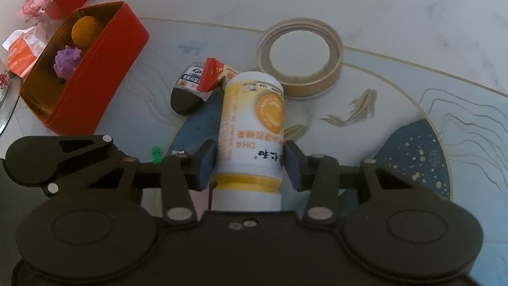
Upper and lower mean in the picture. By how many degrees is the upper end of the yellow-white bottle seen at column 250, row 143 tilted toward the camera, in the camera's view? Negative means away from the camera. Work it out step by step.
Ends: upper column 254, row 71; lower column 246, row 214
Axis, lower to upper (right, down, forward): x=0.05, y=-0.97, z=0.25
Result: -16
